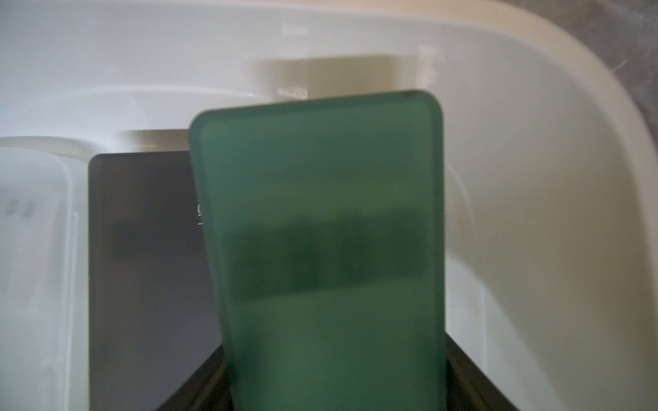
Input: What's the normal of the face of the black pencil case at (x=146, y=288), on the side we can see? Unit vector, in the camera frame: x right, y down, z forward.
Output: [-0.07, -0.04, -1.00]
